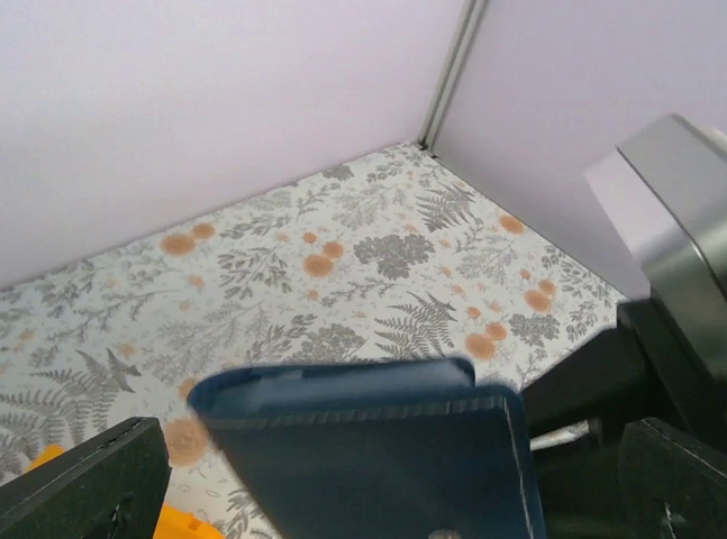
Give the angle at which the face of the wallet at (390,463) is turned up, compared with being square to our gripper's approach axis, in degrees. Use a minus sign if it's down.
-6

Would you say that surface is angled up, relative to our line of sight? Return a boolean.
False

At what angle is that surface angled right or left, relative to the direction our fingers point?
Left by 3 deg

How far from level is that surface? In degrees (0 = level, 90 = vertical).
77 deg

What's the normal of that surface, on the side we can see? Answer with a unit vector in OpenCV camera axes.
[-0.10, 0.52, -0.85]

